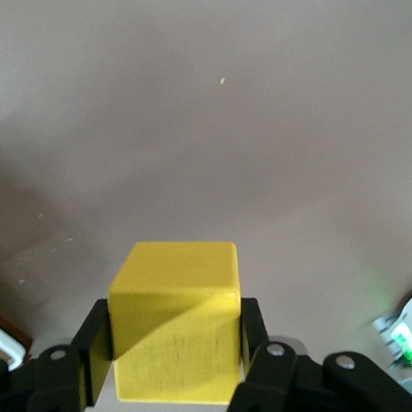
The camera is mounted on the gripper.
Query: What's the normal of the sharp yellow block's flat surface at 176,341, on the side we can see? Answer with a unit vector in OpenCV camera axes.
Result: x=-0.04, y=0.22, z=-0.98
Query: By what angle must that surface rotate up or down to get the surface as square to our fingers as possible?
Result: turn it 2 deg up
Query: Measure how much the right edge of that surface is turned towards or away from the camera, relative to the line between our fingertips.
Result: 3 deg towards
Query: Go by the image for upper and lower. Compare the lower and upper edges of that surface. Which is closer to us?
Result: upper
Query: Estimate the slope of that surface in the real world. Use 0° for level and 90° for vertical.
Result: 21 deg
